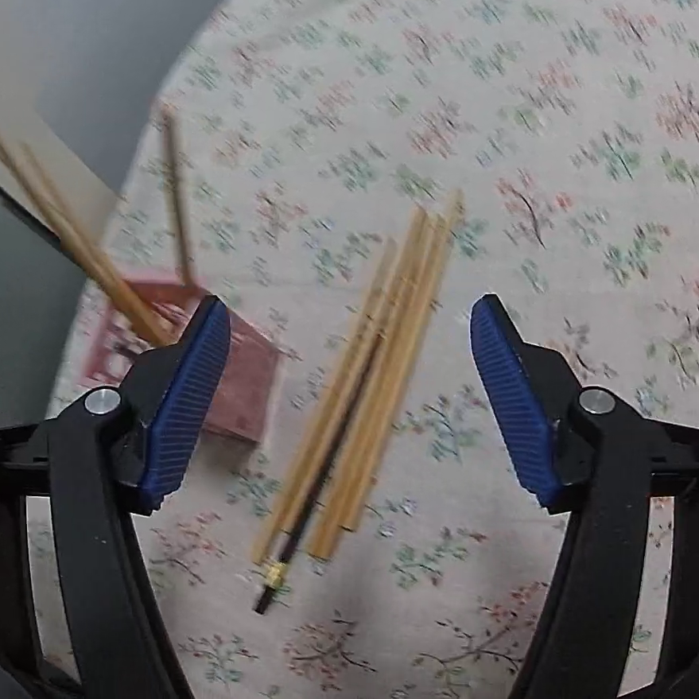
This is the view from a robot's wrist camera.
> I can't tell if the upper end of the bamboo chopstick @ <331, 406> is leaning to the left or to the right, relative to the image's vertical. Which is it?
Right
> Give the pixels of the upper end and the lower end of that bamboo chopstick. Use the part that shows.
<398, 241> and <260, 565>
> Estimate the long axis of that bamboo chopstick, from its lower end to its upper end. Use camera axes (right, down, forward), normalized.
(0.37, -0.91, 0.21)
